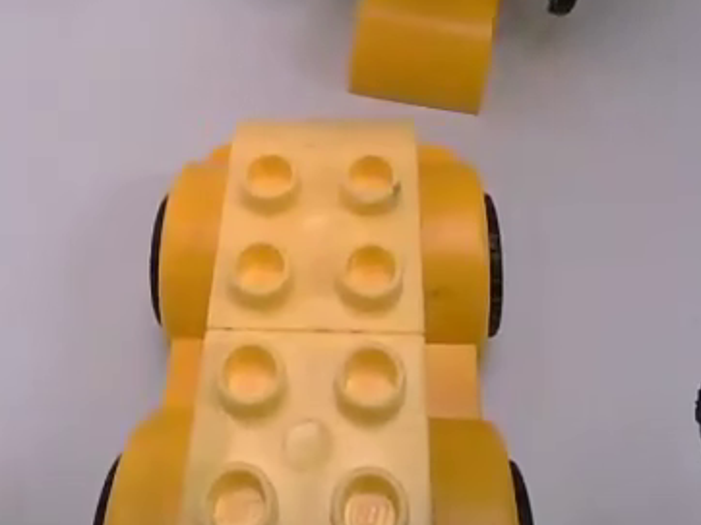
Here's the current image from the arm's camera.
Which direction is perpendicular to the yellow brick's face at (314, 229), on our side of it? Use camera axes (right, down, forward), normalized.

x=0.01, y=-0.45, z=-0.90

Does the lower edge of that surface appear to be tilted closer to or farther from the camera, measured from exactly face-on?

Closer.

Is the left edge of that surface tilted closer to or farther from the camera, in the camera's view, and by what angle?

Farther by 2°.

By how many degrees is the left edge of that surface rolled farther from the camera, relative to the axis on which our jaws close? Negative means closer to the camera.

1

